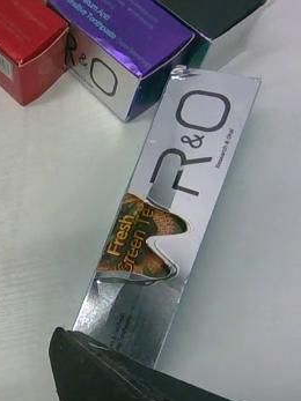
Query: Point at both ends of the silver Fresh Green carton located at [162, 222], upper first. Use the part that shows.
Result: [218, 71] and [112, 352]
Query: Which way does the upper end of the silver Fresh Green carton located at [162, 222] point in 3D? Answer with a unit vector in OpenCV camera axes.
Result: [0.29, -0.90, 0.34]
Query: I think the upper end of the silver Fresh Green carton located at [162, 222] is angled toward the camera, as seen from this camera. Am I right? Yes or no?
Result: no
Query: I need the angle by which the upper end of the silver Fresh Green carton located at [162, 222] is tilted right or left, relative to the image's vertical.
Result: right by 21°
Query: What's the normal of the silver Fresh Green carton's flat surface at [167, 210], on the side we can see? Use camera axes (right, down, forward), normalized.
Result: [0.15, -0.31, -0.94]
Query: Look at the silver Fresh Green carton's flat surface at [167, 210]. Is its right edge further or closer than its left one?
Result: further
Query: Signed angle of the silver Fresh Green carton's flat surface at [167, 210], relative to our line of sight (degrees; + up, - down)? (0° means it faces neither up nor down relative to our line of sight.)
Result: 17
